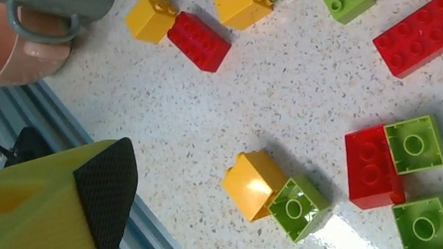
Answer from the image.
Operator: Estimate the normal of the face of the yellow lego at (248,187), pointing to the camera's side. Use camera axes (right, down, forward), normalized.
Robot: x=-0.64, y=0.00, z=-0.77
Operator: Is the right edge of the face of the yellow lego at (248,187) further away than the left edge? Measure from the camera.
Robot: No
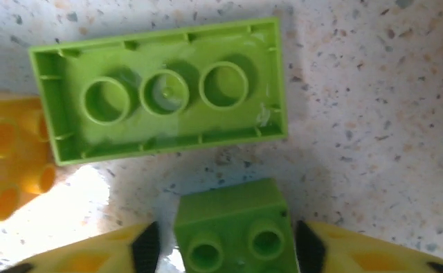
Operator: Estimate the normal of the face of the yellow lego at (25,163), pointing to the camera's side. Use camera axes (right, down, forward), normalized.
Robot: x=0.99, y=0.13, z=0.00
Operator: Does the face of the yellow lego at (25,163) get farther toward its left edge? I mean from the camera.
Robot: No
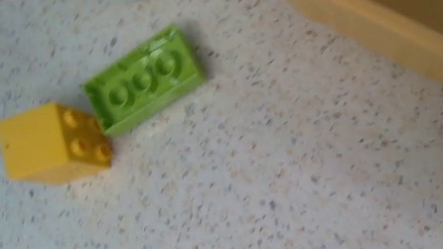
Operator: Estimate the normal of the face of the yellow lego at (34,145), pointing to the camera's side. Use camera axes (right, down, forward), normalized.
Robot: x=-0.41, y=-0.21, z=-0.89
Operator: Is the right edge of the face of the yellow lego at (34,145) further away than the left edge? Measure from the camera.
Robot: No
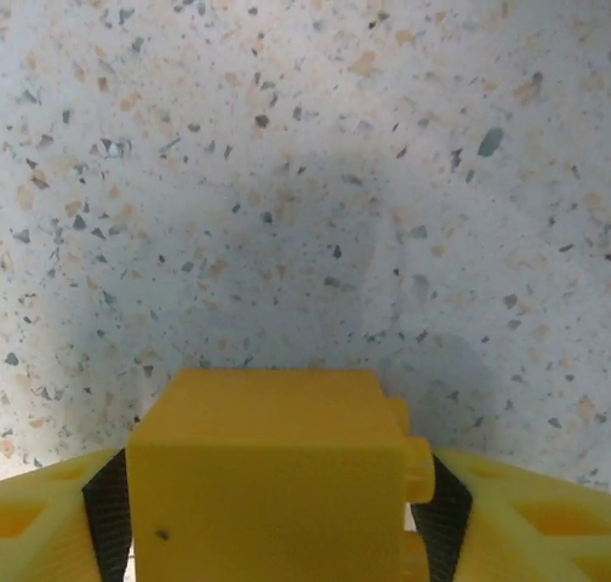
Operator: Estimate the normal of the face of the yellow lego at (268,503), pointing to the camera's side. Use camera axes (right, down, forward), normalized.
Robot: x=0.04, y=0.13, z=-0.99
